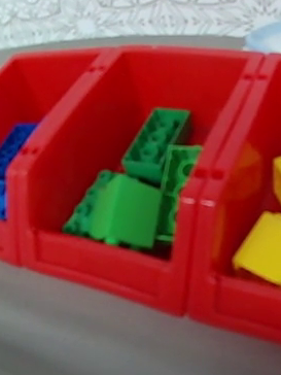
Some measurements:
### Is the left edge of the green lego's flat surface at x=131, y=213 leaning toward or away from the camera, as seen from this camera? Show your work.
Normal (right, down, forward): x=0.45, y=-0.28, z=-0.85
Result: toward

